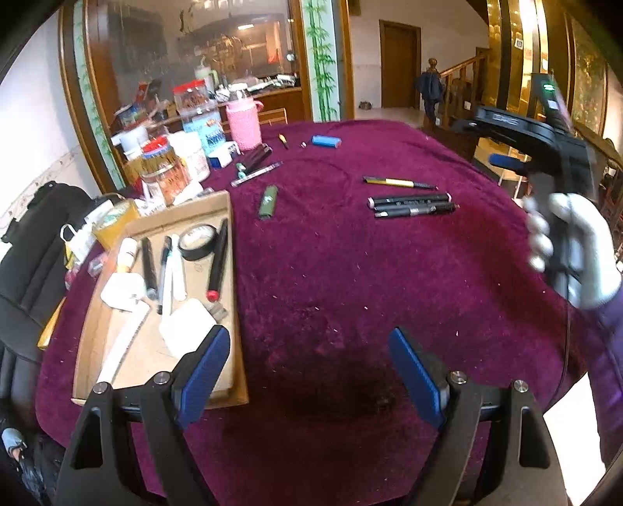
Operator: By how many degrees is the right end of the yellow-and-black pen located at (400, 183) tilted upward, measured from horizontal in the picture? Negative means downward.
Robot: -7
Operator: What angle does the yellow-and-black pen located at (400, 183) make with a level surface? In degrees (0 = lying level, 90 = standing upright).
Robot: 1 deg
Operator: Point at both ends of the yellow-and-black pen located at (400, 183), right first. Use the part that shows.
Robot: (437, 188) and (363, 179)
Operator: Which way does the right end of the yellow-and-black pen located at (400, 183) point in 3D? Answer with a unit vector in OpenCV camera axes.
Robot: (0.96, 0.10, -0.24)
